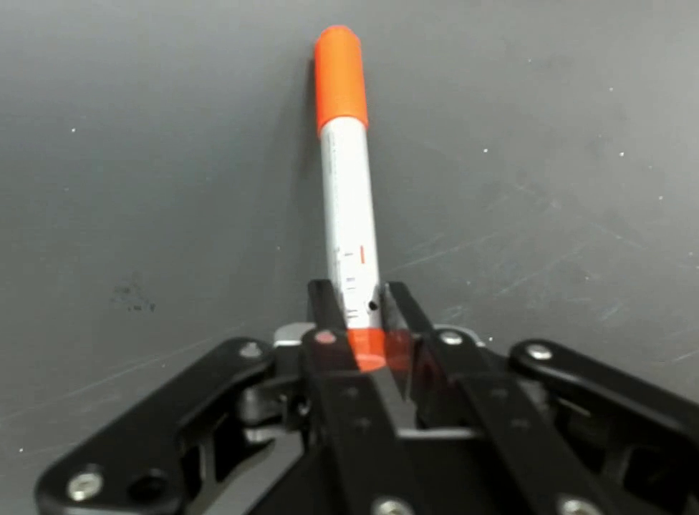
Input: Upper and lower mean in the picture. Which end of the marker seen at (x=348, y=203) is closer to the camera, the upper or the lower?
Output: Lower
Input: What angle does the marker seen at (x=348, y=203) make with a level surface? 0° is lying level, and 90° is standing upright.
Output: 33 deg
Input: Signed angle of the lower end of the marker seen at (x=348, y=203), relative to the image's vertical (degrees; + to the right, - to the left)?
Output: 5
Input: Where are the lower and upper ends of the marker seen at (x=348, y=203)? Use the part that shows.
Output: (x=362, y=371) and (x=334, y=26)
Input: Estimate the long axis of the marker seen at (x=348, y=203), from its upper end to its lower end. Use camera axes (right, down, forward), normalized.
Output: (0.07, 0.90, -0.42)
